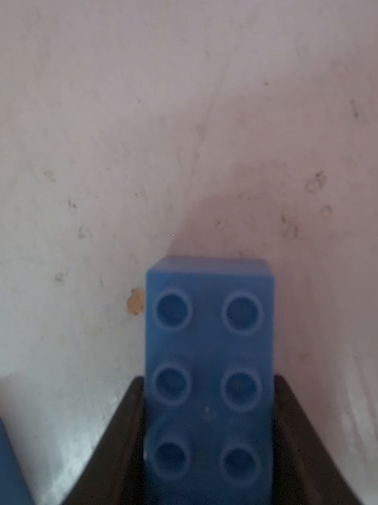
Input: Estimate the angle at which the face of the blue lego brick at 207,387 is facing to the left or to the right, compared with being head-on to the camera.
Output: left by 3°
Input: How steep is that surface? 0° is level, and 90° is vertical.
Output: 7°
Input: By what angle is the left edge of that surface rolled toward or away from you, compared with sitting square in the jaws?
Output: away by 4°
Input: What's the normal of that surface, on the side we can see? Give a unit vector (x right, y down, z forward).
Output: (-0.10, 0.07, -0.99)
